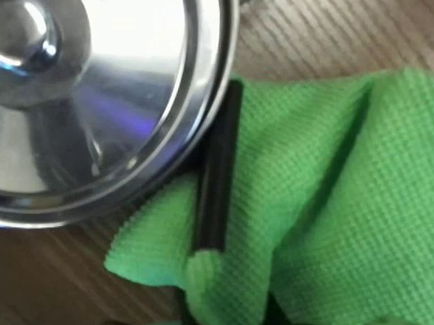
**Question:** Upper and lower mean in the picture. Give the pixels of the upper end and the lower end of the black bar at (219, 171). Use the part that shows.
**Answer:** (233, 80) and (205, 256)

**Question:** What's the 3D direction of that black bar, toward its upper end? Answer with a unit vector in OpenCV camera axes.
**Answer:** x=0.13, y=-0.91, z=0.39

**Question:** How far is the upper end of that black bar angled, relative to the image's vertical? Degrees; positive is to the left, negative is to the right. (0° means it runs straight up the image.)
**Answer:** -9

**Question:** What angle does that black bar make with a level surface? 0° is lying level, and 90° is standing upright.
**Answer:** 25 degrees.

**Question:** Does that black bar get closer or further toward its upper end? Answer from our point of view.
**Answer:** Further.

